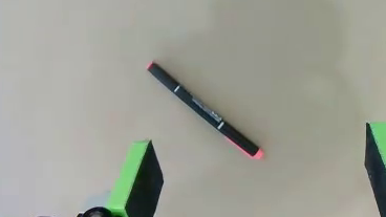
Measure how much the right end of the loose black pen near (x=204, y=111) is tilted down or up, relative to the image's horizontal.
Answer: down by 40 degrees
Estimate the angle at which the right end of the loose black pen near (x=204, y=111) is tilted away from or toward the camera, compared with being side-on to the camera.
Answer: away by 4 degrees
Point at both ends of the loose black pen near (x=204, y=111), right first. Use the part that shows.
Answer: (x=261, y=157) and (x=149, y=64)
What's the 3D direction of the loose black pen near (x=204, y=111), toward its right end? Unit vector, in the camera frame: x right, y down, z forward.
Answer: x=0.77, y=0.64, z=0.04
